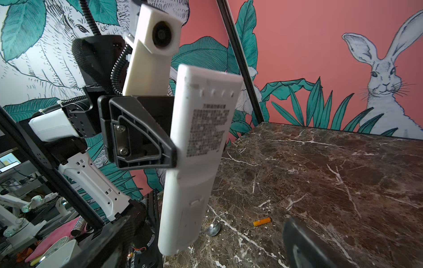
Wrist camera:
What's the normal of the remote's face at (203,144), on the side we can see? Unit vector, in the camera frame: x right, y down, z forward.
[0.56, 0.44, -0.70]
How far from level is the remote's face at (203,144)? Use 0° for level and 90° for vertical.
67 degrees
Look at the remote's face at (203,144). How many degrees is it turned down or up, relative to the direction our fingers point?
down by 6 degrees
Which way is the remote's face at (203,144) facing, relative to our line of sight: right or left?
right
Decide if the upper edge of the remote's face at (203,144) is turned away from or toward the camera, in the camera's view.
toward the camera
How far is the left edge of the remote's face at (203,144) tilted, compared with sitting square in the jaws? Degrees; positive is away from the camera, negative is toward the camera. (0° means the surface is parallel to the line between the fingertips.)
-32
